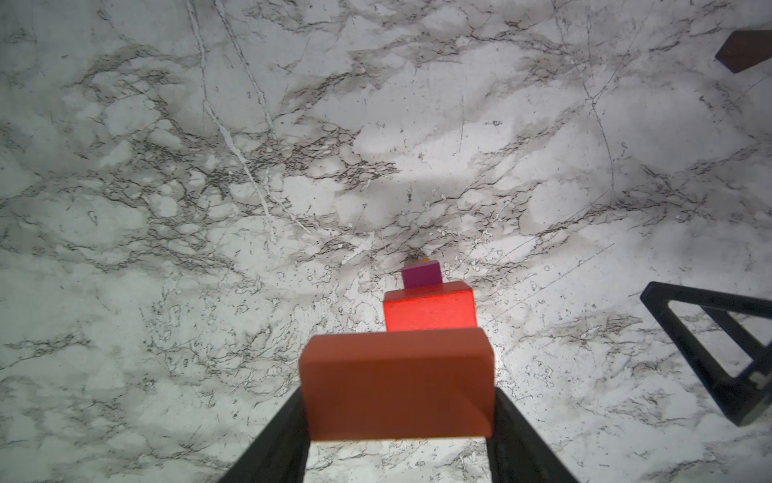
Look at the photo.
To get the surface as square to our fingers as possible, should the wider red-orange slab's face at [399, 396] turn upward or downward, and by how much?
Turn it 15° downward
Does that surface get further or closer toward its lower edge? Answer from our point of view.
Further
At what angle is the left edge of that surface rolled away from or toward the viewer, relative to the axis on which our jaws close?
3° away from the viewer
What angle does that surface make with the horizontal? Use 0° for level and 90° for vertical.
7°
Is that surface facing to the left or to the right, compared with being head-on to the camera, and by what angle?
2° to the left
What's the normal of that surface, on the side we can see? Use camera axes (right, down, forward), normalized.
x=-0.08, y=0.18, z=-0.98
